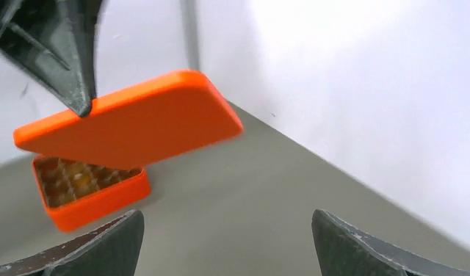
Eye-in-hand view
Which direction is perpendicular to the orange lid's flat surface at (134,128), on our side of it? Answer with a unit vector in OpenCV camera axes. (0.18, 0.91, -0.37)
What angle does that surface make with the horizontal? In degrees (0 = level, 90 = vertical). 57°
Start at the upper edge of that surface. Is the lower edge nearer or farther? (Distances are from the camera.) Farther
